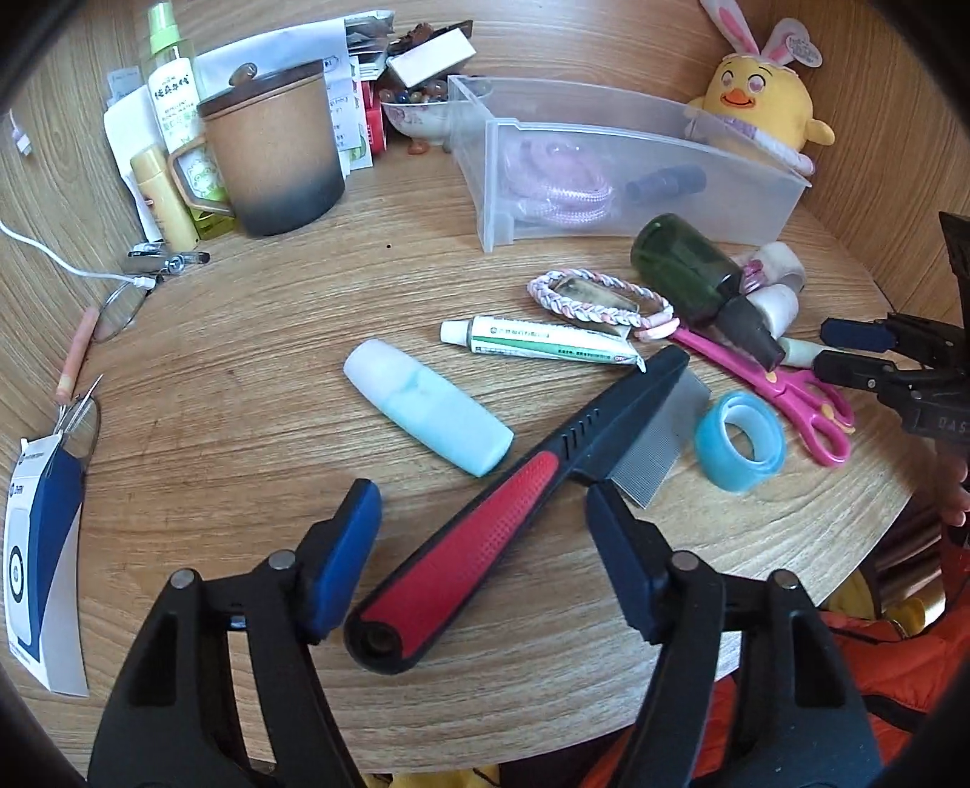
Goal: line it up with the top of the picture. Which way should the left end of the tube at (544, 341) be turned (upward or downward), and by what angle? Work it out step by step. Ends: left (440, 330); right (647, 356)
Result: Turn it down by 7 degrees.
